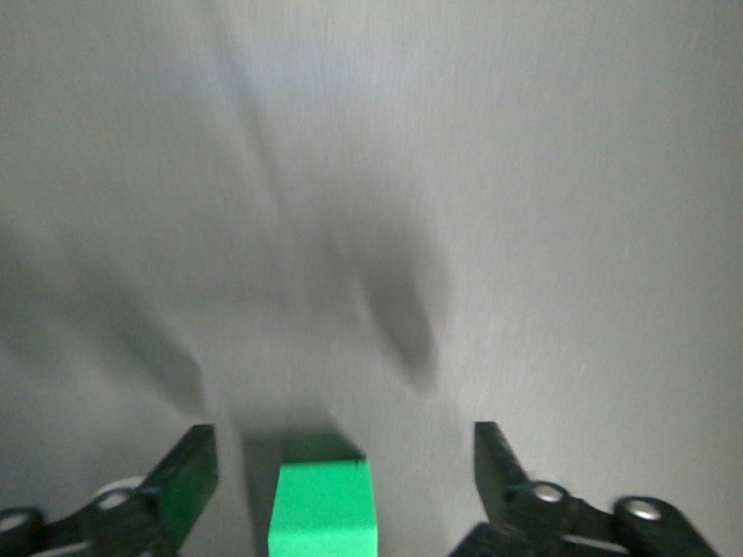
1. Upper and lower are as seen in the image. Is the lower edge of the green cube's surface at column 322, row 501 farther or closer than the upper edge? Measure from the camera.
closer
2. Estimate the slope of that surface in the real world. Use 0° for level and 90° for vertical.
87 degrees
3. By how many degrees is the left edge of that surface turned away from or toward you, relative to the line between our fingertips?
toward me by 3 degrees
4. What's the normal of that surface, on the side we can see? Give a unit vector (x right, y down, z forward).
x=0.03, y=-0.96, z=-0.29
